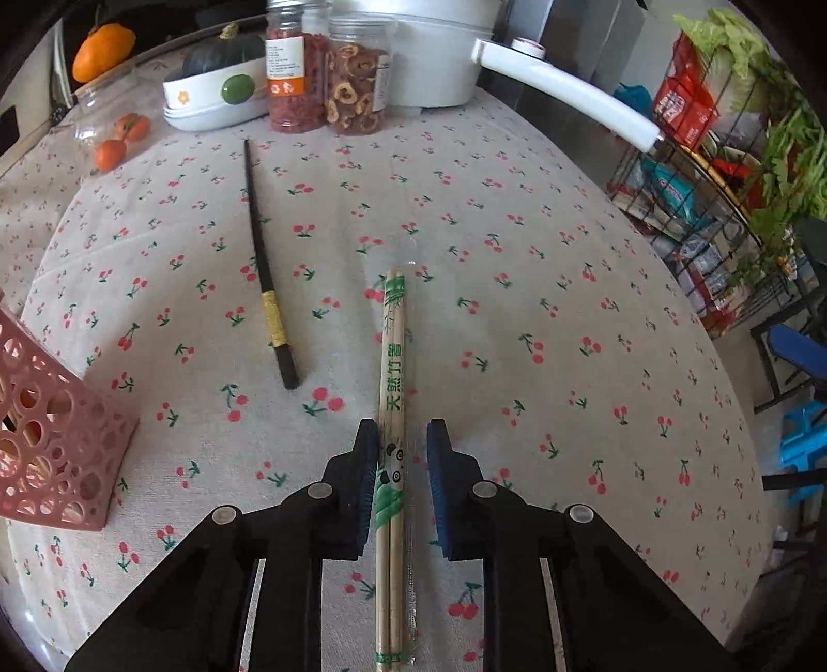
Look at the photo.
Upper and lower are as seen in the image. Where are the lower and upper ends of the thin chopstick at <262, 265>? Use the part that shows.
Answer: <293, 389> and <246, 139>
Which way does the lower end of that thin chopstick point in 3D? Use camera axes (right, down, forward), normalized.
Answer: [0.41, 0.81, -0.41]
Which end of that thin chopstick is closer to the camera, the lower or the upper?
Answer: The lower end
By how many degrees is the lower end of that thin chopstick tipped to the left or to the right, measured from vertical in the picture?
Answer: 11° to the right
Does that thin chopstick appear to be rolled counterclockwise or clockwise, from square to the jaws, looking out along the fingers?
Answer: Counterclockwise
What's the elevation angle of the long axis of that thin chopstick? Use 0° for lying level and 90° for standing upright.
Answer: 1°
